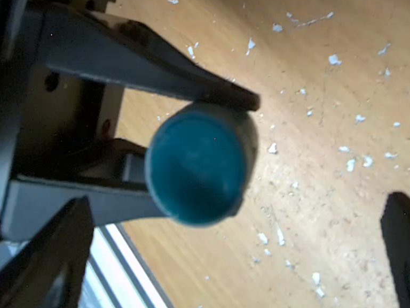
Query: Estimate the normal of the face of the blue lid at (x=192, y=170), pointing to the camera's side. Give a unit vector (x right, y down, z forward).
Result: (-0.15, 0.21, -0.97)
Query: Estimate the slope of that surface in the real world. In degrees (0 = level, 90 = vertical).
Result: 22 deg
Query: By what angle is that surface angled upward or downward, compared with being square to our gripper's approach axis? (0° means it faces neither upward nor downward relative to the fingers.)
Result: up by 35 deg
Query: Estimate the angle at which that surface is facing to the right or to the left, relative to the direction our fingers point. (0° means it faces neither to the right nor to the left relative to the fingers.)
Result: left by 6 deg
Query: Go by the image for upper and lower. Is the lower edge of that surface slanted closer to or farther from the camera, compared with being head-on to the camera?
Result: farther
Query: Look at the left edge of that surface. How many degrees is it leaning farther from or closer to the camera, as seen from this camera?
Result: farther by 11 deg
